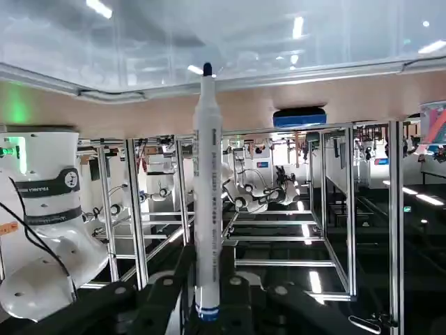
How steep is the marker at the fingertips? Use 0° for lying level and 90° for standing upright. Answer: 86 degrees
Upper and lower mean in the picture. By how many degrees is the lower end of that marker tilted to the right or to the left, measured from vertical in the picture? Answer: 0 degrees
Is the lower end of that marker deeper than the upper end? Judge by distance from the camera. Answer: yes
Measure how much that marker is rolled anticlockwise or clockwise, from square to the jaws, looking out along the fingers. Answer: clockwise by 1 degree
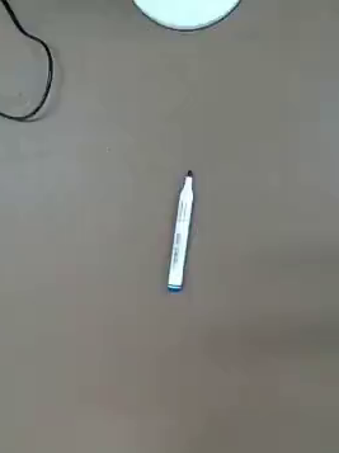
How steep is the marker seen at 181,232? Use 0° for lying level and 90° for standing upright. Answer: 3 degrees
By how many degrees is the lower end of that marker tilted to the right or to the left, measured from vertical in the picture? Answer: left by 8 degrees
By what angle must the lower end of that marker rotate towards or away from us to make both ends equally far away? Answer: turn it away from us by 1 degree
